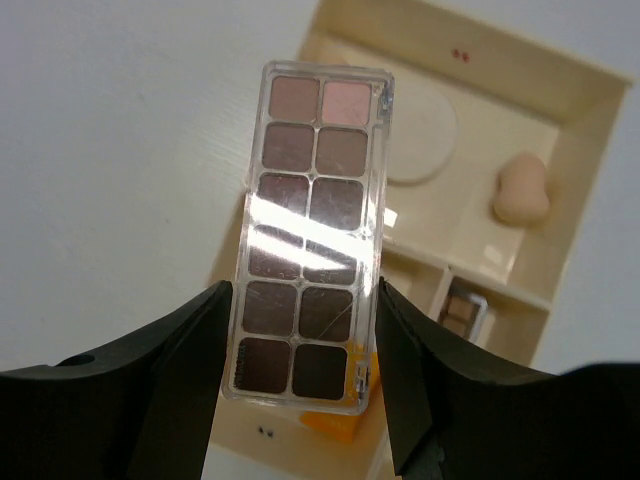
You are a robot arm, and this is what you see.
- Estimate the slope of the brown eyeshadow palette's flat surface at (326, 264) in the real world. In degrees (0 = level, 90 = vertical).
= 7 deg
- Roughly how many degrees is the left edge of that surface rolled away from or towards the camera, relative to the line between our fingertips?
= 0 deg
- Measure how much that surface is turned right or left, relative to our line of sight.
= 1 deg right
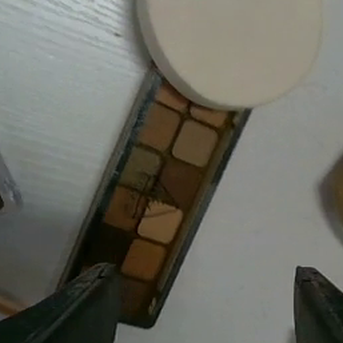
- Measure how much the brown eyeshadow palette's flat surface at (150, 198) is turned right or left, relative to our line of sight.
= 16 deg right
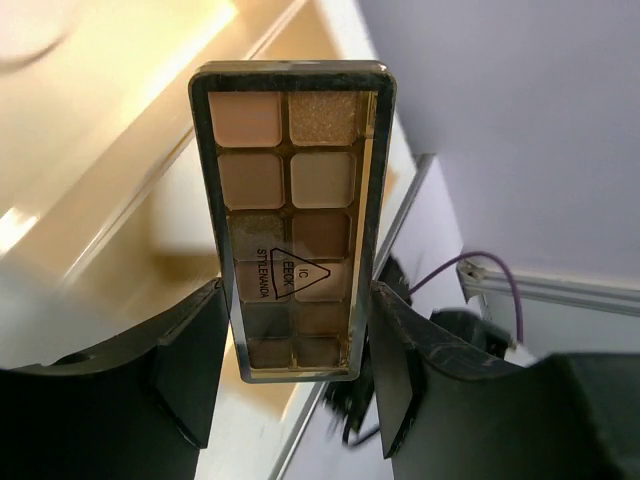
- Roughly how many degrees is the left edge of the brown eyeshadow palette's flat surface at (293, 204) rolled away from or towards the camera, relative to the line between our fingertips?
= 1 deg towards
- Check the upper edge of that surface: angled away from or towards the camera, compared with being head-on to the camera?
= towards
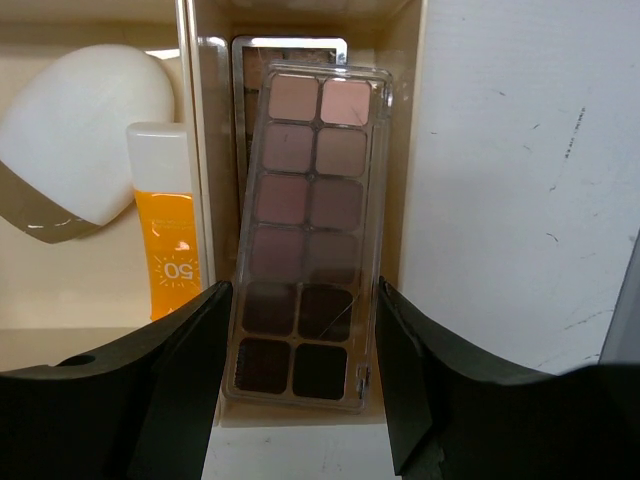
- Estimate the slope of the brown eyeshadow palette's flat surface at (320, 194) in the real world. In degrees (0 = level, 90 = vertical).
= 23 deg
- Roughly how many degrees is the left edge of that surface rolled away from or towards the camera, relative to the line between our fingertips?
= 2 deg away
